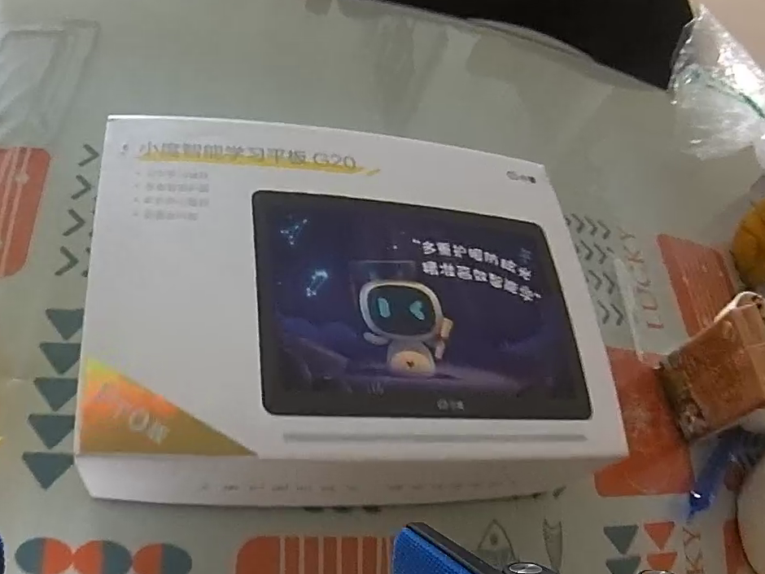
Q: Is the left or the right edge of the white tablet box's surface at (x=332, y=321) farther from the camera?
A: right
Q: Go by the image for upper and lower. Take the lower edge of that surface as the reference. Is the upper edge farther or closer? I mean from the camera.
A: farther
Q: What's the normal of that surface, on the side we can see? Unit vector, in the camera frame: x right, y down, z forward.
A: x=0.33, y=-0.52, z=-0.79
